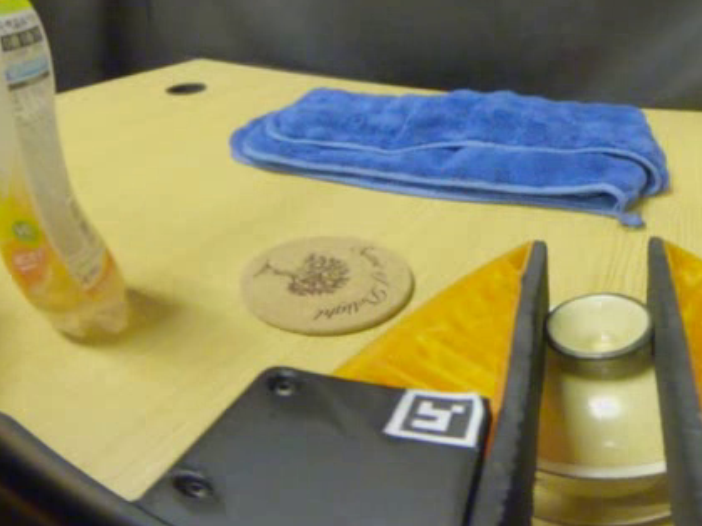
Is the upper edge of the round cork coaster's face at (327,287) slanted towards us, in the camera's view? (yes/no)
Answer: no
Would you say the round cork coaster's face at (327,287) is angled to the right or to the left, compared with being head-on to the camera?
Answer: left
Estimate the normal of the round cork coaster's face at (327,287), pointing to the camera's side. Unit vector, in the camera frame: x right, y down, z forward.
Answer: x=-0.15, y=-0.79, z=-0.60
